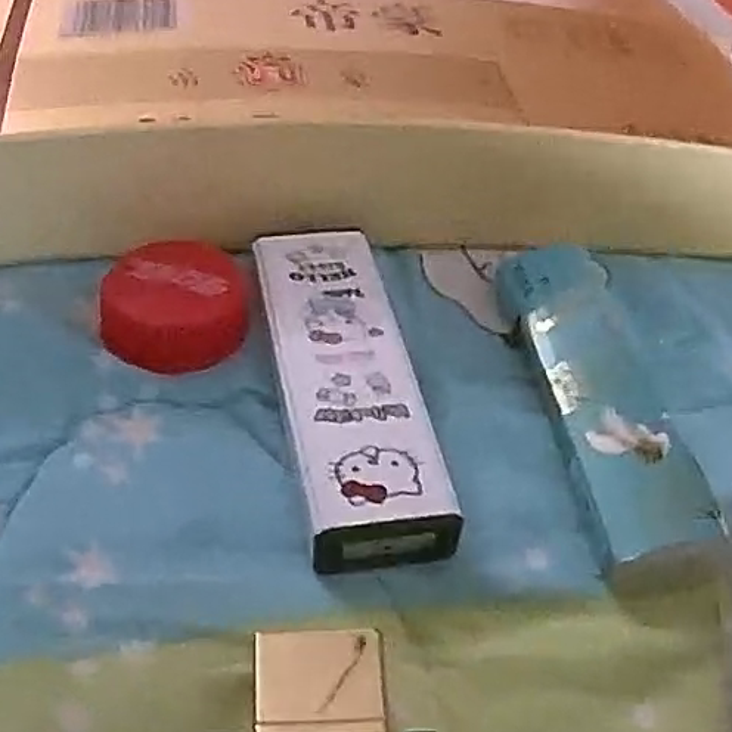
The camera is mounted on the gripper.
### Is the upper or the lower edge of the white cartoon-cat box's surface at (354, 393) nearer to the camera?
The lower edge

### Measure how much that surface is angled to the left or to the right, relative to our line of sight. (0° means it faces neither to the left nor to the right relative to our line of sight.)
To the right by 7 degrees

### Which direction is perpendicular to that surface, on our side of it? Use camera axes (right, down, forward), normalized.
[0.10, -0.71, -0.70]

